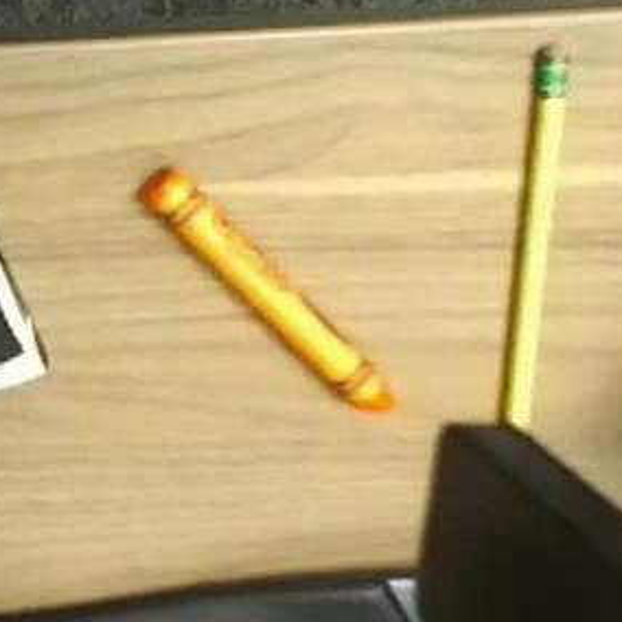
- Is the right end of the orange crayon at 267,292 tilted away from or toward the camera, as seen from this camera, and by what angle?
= Away by 24°
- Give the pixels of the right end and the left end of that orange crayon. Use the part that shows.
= 387,412 and 151,177
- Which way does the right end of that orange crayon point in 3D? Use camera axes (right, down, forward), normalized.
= [0.62, 0.66, 0.43]
